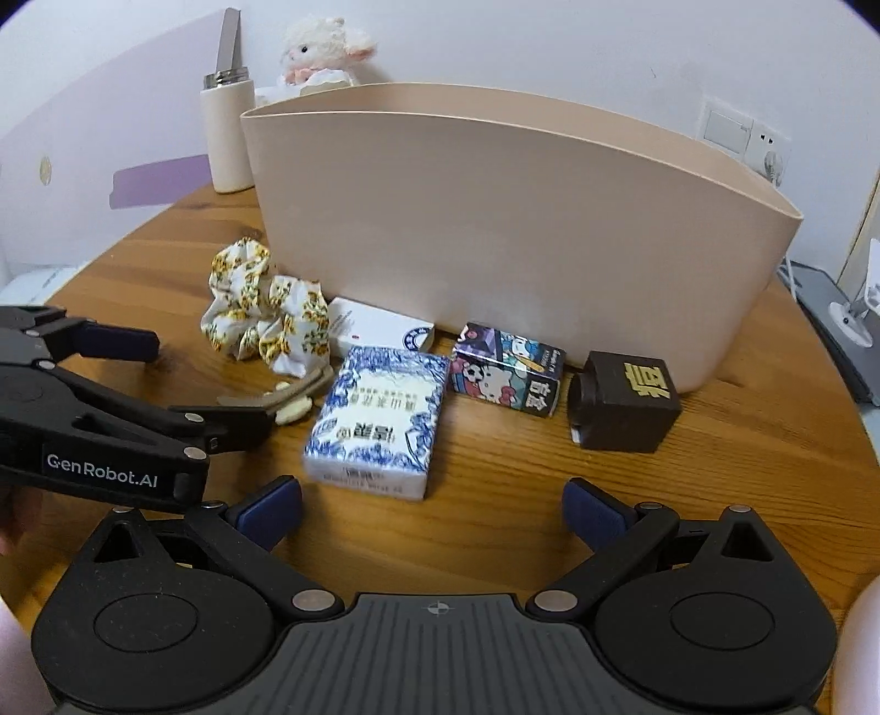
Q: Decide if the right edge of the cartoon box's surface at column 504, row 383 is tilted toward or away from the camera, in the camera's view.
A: toward the camera
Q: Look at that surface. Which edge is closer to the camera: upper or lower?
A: the upper edge
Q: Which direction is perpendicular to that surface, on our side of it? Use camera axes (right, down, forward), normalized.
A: (-0.35, 0.52, -0.78)
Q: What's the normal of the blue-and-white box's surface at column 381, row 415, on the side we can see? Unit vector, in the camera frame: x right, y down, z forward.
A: (0.01, -0.73, -0.68)
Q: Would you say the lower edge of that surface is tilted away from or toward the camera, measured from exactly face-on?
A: toward the camera
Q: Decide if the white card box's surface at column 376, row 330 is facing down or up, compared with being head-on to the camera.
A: up
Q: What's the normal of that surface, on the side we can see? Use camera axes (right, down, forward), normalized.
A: (0.05, -0.73, -0.68)
